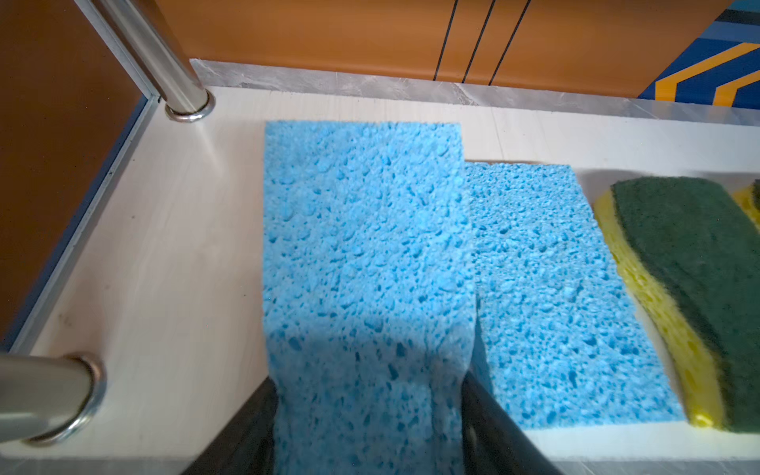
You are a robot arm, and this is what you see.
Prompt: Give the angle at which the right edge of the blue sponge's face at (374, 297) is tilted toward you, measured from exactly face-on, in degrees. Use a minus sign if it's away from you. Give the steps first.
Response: Normal (right, down, forward): x=0.05, y=-0.19, z=-0.98
Result: -2

